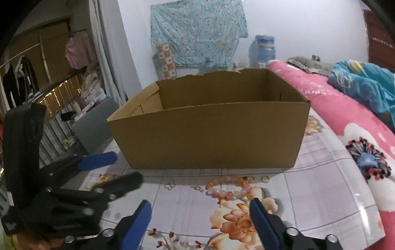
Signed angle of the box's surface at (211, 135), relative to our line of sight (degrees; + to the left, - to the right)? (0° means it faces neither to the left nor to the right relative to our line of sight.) 7
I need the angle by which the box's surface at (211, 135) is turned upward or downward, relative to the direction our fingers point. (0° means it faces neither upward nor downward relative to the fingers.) Downward by 34 degrees
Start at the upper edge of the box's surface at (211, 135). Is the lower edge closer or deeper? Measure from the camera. Deeper
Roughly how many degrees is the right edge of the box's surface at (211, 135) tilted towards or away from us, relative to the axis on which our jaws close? Towards us by 8 degrees
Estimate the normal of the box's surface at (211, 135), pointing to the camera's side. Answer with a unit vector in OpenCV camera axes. (-0.16, 0.56, -0.81)
